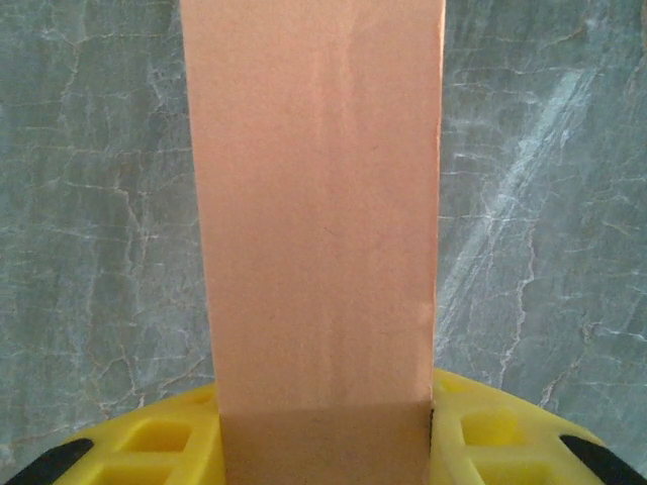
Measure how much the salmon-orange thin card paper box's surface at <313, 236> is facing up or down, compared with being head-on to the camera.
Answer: 10 degrees down
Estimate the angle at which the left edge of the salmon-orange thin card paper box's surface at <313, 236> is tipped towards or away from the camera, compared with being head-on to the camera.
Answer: 0 degrees
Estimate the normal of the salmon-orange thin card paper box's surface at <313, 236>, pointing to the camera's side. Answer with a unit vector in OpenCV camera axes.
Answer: [0.02, 0.19, -0.98]
